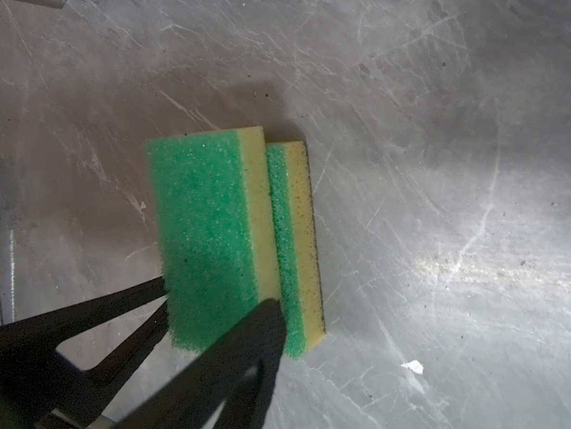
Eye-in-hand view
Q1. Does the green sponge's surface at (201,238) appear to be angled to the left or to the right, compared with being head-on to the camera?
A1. left

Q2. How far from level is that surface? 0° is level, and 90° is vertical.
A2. 4°

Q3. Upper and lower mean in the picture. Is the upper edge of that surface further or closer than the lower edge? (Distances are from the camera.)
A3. closer

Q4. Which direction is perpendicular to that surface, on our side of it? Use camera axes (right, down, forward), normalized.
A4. x=-0.68, y=0.24, z=-0.69

